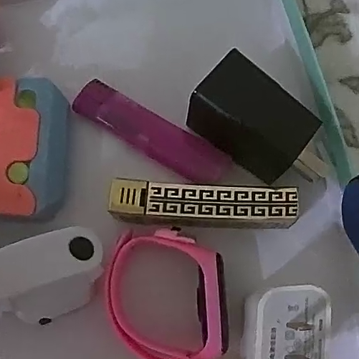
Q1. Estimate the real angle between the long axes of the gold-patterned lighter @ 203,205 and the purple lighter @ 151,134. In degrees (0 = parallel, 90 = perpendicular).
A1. 28 deg.

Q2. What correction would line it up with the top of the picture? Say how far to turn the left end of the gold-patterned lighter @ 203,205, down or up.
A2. Turn it 3 deg down.

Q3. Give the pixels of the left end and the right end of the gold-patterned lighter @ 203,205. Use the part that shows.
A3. 108,198 and 298,208

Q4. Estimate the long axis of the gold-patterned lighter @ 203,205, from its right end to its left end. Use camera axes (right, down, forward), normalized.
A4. [-1.00, -0.07, 0.04]

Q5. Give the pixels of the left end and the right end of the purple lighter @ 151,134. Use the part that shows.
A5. 79,90 and 223,176

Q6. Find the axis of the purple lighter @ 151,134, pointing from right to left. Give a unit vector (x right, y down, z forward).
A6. [-0.85, -0.51, 0.14]

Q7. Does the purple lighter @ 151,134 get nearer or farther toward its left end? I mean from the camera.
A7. Farther.

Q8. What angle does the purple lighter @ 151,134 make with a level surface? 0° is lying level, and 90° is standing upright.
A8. 1 deg.

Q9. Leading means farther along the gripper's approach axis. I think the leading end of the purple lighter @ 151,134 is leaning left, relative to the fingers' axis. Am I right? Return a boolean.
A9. True

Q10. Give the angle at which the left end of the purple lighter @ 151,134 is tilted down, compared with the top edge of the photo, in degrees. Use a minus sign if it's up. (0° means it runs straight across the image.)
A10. -31

